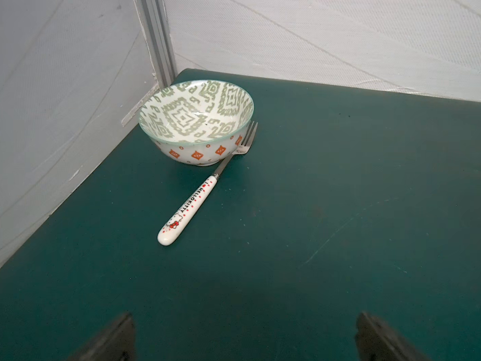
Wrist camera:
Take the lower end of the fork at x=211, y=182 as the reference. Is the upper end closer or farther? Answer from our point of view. Farther.
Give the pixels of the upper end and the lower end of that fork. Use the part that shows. x=260, y=125 and x=159, y=242
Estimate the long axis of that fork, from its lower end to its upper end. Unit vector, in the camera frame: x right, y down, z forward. [0.46, -0.58, 0.67]
